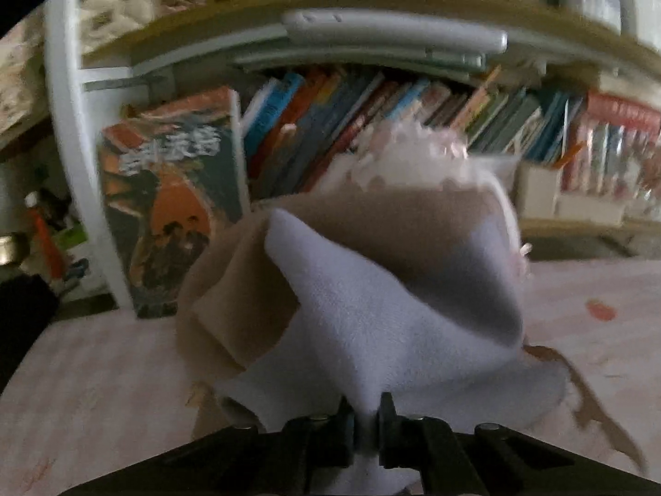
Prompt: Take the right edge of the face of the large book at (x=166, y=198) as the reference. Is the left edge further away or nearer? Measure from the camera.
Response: further away

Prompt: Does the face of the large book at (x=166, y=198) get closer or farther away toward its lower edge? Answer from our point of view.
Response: farther away

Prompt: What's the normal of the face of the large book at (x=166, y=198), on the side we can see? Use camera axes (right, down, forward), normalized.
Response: [-0.16, 0.24, -0.96]

